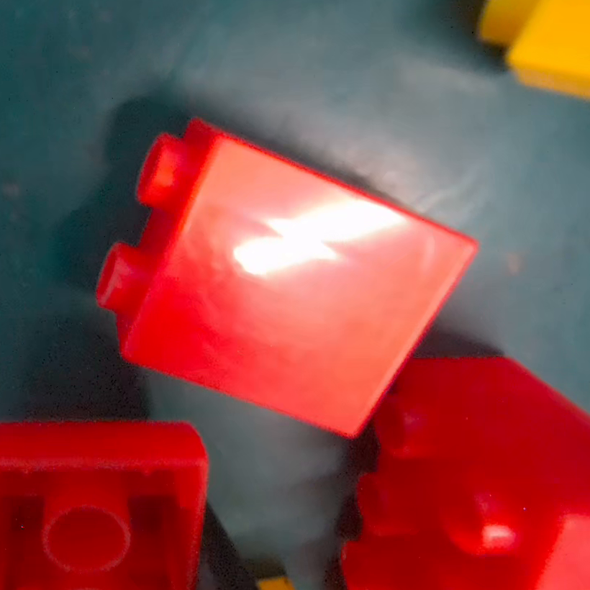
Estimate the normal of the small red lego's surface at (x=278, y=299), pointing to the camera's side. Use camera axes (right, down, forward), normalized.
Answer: [0.37, 0.50, -0.78]
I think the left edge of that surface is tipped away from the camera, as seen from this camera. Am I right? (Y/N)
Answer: N
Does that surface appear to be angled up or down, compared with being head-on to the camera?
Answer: Down.
